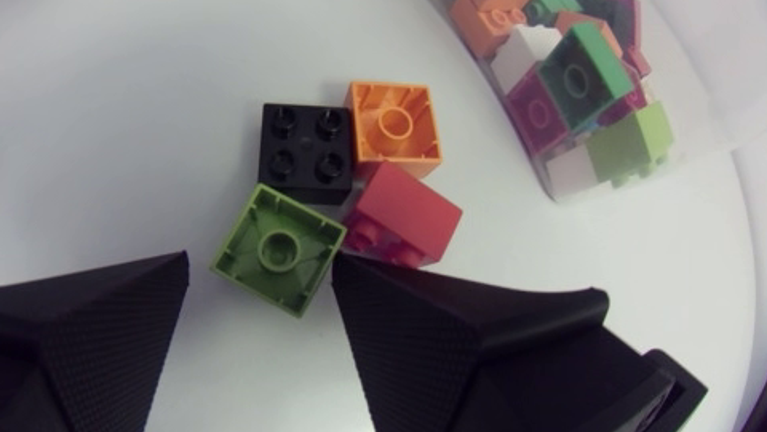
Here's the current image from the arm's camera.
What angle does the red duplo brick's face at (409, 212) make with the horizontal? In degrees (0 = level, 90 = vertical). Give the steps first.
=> Normal (right, down, forward): x=0.29, y=-0.20, z=-0.94
Up: x=0.29, y=-0.22, z=-0.93
Result: 1 deg
